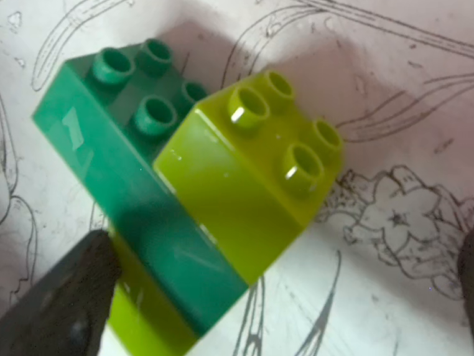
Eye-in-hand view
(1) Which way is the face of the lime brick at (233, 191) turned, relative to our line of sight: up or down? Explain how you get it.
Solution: Normal (right, down, forward): x=-0.37, y=0.41, z=-0.84
Result: Down
